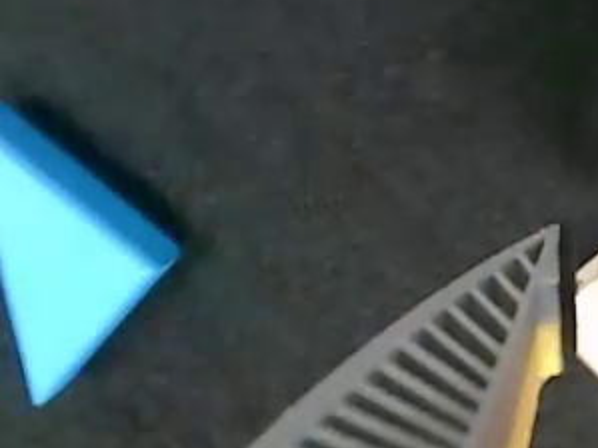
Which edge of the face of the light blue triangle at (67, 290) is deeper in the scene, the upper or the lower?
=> lower
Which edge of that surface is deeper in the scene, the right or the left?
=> left
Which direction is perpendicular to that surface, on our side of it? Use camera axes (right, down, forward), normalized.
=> [-0.42, 0.32, -0.85]
